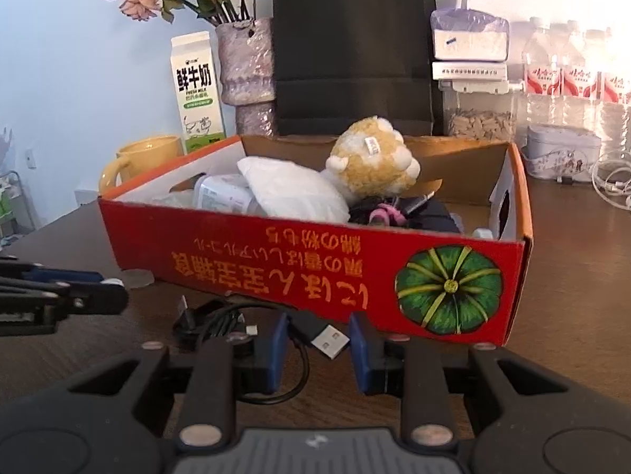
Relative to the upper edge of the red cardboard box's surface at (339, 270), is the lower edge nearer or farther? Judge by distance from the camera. Farther
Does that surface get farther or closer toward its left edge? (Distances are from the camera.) Farther
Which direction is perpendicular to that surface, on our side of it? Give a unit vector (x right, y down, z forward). [-0.41, 0.47, -0.78]
